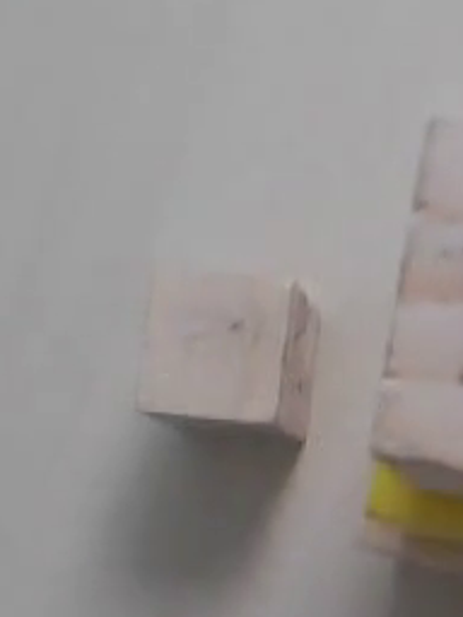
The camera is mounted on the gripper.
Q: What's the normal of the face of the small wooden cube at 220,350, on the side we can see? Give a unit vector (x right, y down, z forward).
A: (-0.27, -0.22, -0.94)
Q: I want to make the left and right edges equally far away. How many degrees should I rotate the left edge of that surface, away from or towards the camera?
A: turn it towards the camera by 17 degrees
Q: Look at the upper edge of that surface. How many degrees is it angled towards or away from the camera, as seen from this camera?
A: away from the camera by 11 degrees
